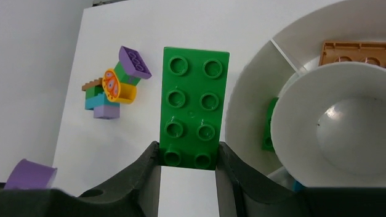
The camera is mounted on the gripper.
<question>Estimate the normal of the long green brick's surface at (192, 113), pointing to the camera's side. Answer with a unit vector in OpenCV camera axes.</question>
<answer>[-0.07, 0.21, -0.98]</answer>
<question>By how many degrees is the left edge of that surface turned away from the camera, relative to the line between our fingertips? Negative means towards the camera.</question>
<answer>4</answer>
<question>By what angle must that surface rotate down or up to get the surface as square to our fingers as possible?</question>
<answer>Turn it down by 36 degrees</answer>
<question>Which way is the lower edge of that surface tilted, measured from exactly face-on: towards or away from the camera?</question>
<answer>Away</answer>
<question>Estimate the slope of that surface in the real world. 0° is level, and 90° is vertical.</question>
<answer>40 degrees</answer>
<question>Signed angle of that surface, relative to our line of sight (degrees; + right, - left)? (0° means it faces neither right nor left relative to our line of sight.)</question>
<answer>-4</answer>
